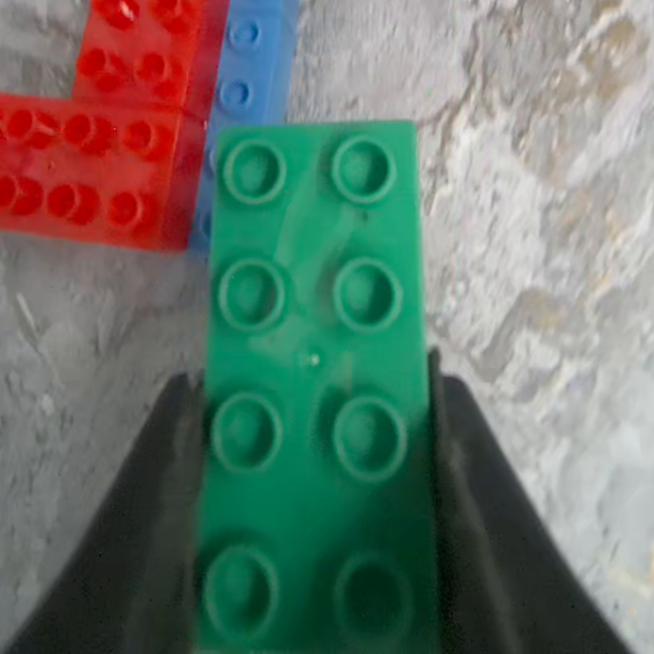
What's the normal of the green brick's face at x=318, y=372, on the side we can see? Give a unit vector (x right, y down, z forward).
(-0.07, 0.08, -0.99)
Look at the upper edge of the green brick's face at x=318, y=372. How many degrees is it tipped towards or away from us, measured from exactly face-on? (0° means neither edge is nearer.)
8° towards us
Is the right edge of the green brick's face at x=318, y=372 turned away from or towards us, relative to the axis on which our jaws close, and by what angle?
4° towards us
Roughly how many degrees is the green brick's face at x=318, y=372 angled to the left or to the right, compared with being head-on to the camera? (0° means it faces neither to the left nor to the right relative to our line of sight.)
5° to the left
